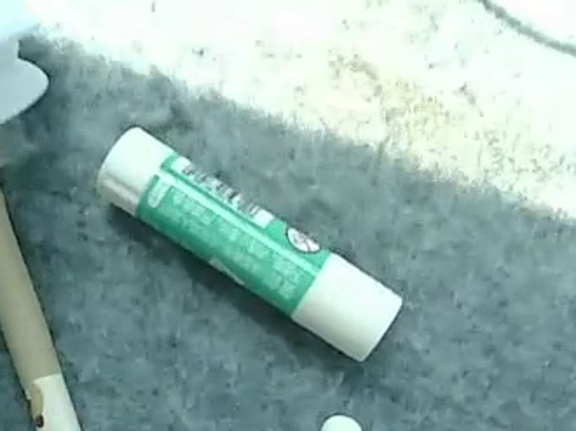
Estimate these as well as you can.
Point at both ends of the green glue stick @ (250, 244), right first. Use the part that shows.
(384, 334) and (110, 151)
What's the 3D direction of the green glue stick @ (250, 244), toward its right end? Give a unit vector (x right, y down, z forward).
[0.83, 0.55, -0.08]
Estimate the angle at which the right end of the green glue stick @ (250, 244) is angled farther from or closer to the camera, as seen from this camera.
6° closer to the camera
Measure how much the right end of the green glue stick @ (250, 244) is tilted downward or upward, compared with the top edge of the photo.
34° downward
